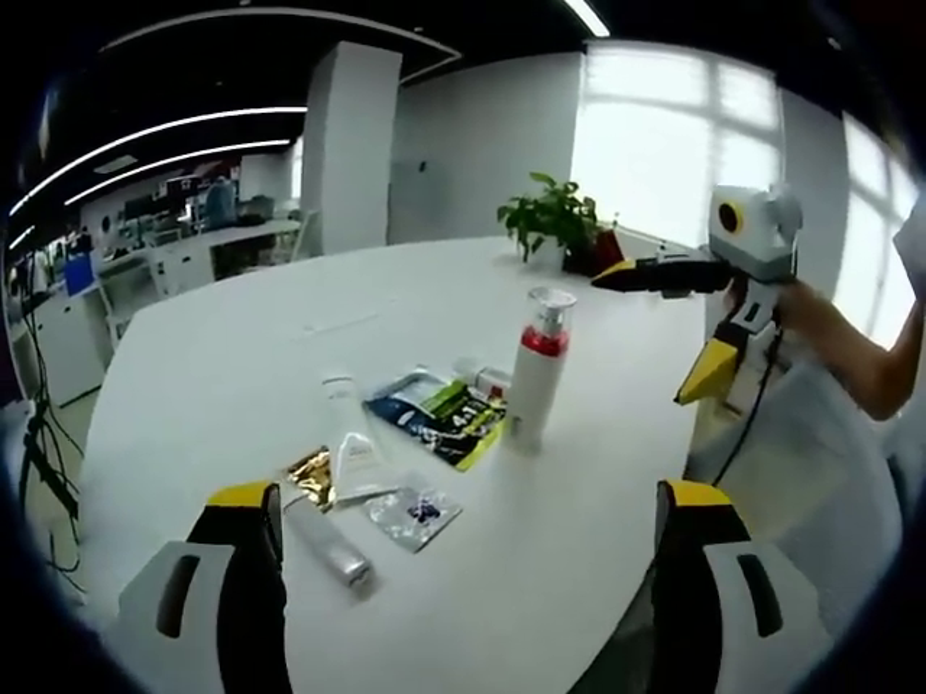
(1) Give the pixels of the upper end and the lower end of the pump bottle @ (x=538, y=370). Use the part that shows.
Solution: (x=553, y=287) and (x=520, y=451)
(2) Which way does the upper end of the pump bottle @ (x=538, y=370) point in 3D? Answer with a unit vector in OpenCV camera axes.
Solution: (0.07, -0.91, -0.42)
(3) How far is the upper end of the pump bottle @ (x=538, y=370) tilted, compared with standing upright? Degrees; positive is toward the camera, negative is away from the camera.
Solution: -4
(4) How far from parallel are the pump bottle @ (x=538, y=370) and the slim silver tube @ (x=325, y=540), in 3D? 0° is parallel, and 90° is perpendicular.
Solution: 86 deg
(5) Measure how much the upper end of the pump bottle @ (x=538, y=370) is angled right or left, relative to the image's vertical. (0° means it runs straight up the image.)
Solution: 12 deg right
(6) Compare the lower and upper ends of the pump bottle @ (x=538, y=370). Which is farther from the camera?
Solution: lower
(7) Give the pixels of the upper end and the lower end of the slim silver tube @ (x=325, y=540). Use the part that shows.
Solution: (x=289, y=499) and (x=364, y=579)
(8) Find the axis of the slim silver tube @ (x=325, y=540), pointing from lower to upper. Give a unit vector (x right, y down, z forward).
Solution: (-0.81, -0.36, 0.47)
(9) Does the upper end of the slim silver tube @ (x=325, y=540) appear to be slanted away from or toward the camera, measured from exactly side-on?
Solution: away
